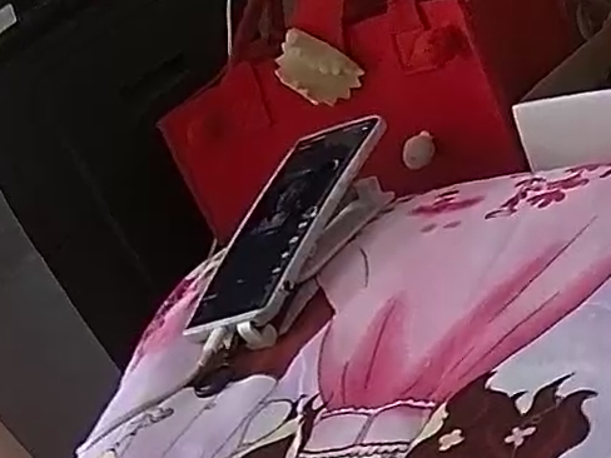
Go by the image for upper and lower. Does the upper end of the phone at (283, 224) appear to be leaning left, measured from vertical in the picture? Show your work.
Ends: upper (368, 109); lower (210, 346)
Result: No.
